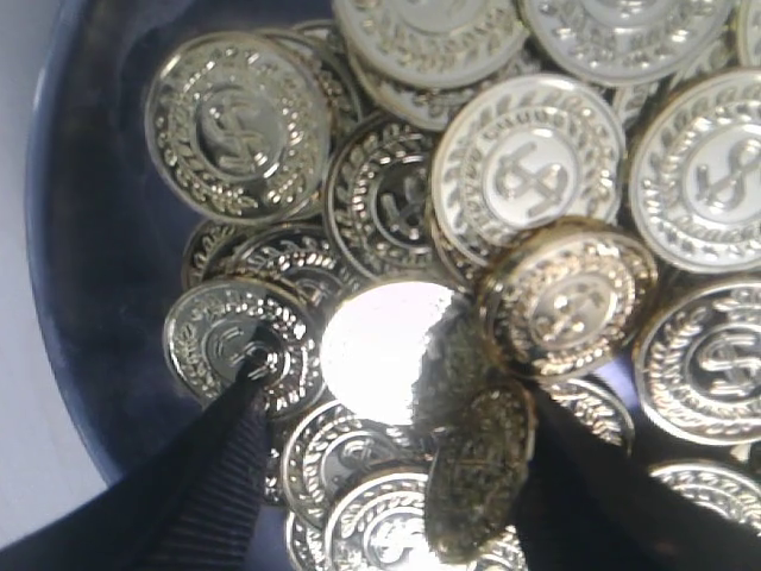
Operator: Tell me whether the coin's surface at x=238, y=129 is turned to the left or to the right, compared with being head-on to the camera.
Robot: left
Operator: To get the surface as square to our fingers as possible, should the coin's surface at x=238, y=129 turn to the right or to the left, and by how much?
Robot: turn it right by 6 degrees
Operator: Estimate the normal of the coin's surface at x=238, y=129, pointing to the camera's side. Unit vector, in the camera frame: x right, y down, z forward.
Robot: [-0.10, 0.31, -0.95]
